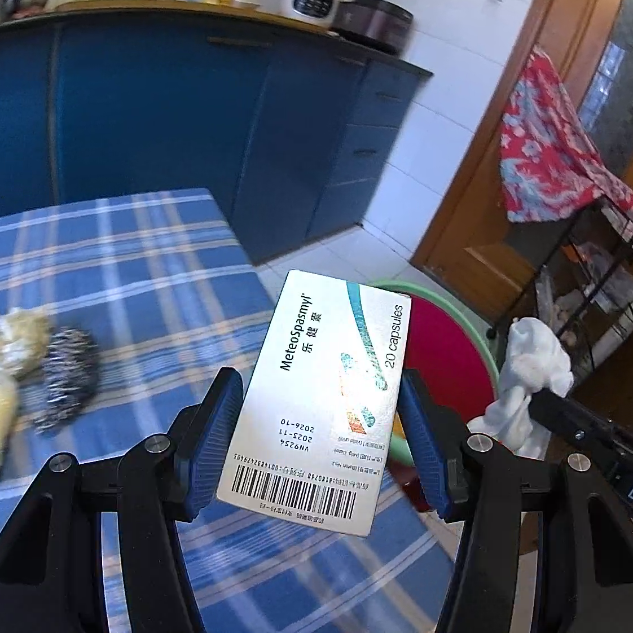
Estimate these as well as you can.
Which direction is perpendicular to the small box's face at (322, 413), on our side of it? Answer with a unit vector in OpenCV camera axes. [0.04, -0.49, -0.87]
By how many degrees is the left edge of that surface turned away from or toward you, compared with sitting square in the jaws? 2 deg toward
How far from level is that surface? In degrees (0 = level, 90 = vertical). 20 deg
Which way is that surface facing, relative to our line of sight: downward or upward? up
